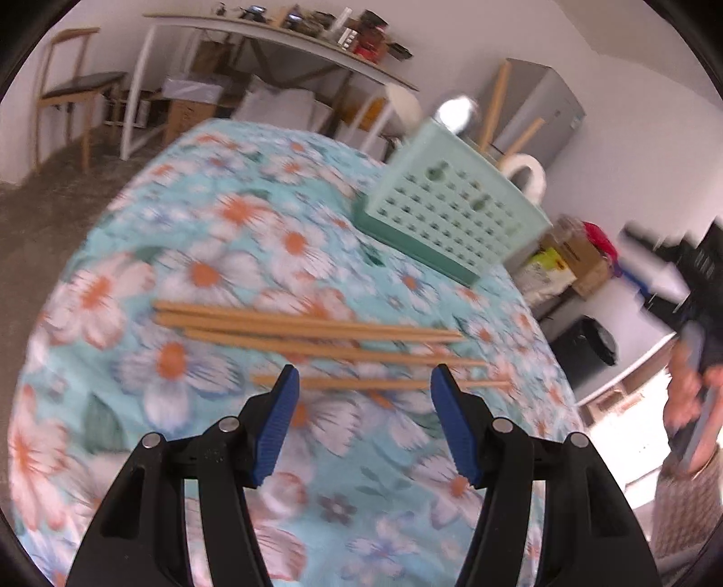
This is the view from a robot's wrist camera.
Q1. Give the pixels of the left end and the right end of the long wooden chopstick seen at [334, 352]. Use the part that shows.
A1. [183, 332] and [487, 362]

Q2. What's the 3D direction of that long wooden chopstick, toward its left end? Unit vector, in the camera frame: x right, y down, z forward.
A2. [-0.84, -0.19, -0.51]

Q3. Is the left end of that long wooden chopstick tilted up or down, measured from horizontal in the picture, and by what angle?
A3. up by 6 deg

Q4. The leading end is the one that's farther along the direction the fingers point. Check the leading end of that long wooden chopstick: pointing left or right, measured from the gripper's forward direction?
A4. right

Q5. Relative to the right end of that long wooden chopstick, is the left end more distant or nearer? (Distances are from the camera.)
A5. nearer

